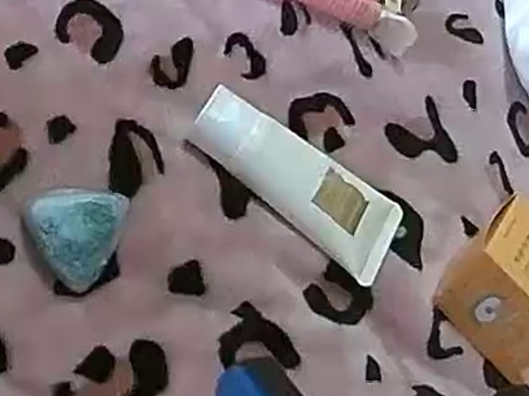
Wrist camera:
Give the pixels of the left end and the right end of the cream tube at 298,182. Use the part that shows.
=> 202,108 and 391,259
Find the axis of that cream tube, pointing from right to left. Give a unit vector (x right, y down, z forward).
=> [-0.79, -0.60, -0.16]
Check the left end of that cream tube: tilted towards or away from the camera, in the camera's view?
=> towards
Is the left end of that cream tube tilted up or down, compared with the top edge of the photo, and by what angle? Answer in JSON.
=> {"direction": "up", "degrees": 39}
